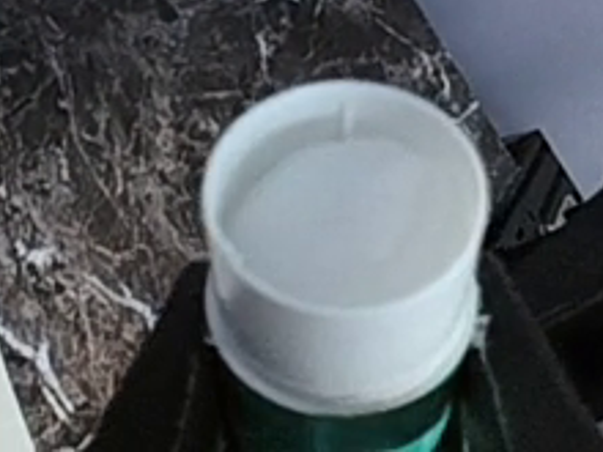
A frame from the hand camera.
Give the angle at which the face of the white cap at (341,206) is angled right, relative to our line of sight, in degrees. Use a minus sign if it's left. 3
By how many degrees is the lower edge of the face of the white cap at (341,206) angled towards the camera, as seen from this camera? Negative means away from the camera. 19
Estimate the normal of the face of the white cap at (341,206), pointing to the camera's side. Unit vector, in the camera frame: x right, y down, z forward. (0.02, -0.31, -0.95)
